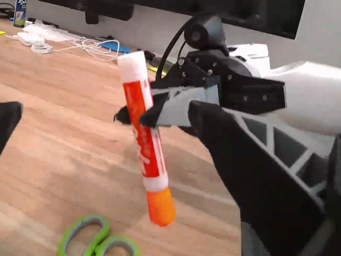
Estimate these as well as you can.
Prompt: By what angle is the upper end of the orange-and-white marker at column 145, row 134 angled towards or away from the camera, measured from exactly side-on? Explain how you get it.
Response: Ends: upper column 127, row 53; lower column 165, row 225
Axis, lower to upper (right, down, forward): x=-0.18, y=-0.92, z=-0.34
Result: 22 deg towards the camera

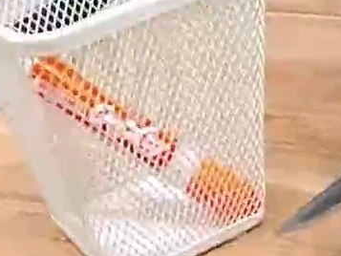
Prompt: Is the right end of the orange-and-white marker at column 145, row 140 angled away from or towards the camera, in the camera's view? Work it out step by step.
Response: Ends: right column 259, row 214; left column 30, row 65
Axis, left to right (right, down, forward): x=0.63, y=0.43, z=0.65
Result: away from the camera

